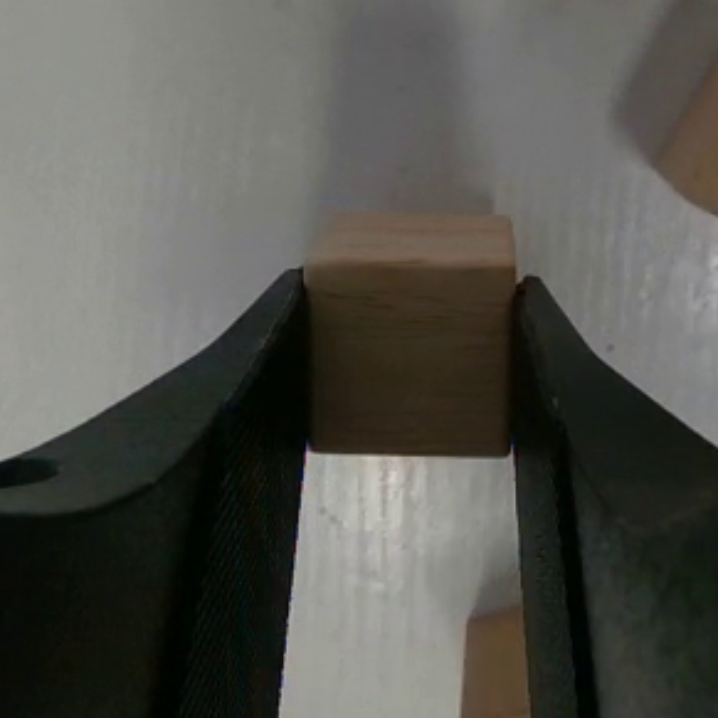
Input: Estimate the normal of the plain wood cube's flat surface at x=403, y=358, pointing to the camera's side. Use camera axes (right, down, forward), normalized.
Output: [-0.15, 0.32, -0.94]
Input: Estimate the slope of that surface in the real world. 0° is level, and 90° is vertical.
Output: 1 deg.
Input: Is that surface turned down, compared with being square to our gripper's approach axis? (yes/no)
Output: No.
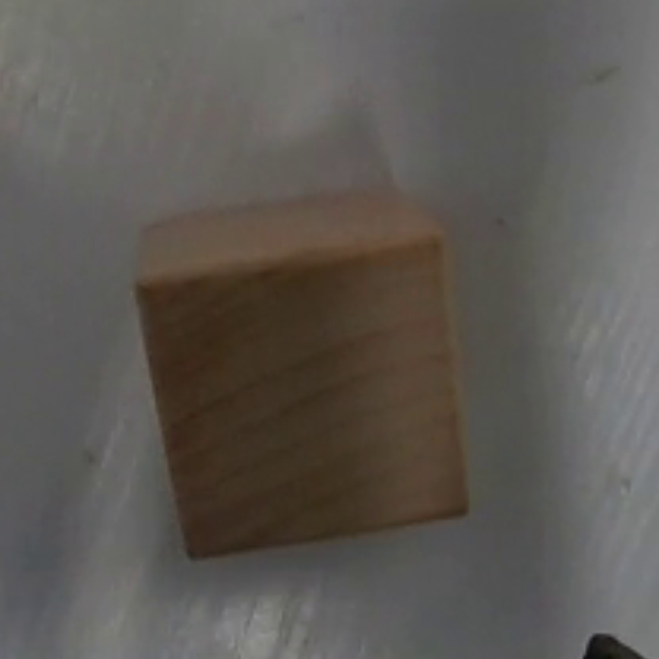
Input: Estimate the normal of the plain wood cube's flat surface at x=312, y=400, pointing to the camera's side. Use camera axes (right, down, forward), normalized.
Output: [0.05, 0.29, -0.96]
